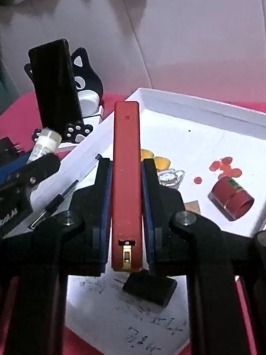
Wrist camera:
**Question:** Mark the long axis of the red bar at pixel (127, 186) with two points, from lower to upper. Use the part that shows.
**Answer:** (127, 271) and (127, 101)

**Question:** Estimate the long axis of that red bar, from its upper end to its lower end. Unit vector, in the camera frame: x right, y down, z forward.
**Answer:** x=0.01, y=0.90, z=-0.43

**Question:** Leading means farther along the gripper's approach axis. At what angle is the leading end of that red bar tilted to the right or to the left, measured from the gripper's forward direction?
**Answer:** 0 degrees

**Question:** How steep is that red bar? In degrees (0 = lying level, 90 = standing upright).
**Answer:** 12 degrees

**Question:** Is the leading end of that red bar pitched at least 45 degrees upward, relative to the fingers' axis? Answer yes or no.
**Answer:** No

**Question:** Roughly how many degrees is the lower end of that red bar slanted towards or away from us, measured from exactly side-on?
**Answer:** Towards by 26 degrees

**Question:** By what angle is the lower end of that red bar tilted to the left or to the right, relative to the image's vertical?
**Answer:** 0 degrees

